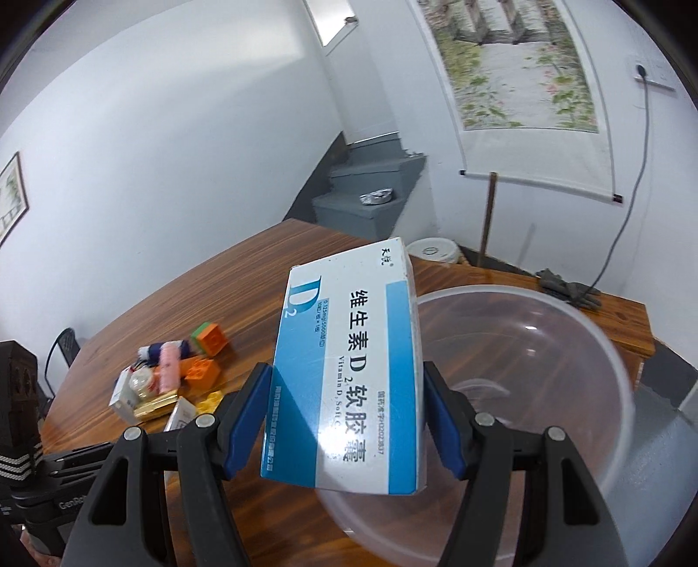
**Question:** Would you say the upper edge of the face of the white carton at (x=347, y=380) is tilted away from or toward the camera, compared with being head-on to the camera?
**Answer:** away

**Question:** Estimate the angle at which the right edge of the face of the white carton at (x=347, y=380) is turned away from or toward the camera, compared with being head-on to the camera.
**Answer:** toward by 24 degrees

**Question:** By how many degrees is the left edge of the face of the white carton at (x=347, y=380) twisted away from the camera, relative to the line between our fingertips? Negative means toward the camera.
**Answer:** 24

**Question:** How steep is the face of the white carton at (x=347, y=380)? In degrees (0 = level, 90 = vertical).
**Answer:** 21 degrees

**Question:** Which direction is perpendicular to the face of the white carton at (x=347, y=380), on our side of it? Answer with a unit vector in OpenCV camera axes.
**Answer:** x=-0.38, y=-0.58, z=-0.72

